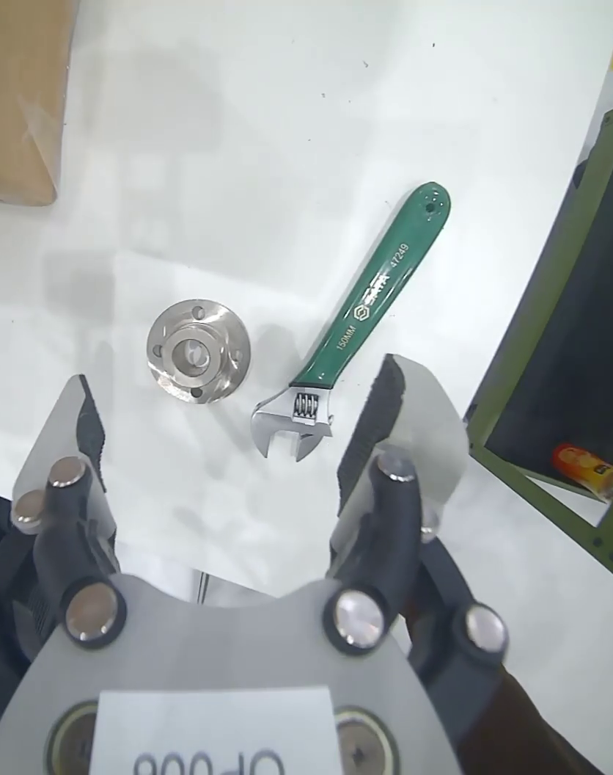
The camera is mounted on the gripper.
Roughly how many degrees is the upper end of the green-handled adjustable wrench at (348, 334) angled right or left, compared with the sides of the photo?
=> Right by 33 degrees
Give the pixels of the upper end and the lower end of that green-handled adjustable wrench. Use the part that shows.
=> (442, 186) and (266, 457)
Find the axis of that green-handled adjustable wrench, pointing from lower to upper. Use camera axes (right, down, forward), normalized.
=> (0.53, -0.82, -0.19)
